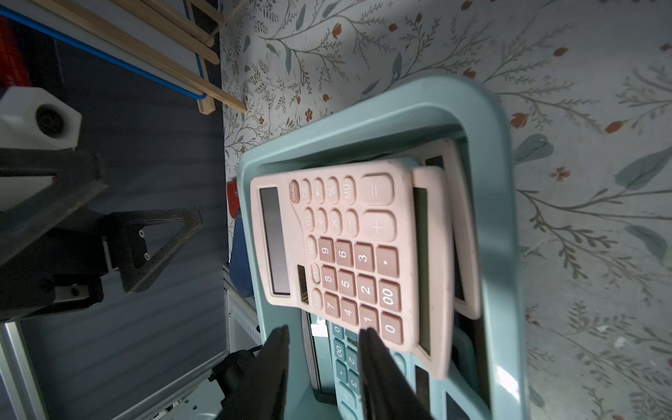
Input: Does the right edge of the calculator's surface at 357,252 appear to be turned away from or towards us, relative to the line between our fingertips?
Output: Towards us
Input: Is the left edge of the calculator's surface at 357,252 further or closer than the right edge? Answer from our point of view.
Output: Further
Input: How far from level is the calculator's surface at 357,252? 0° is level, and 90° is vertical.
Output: 3°
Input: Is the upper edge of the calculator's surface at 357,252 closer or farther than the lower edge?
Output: Closer
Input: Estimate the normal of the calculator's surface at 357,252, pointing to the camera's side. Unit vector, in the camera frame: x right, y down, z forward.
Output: [-0.61, 0.20, -0.77]
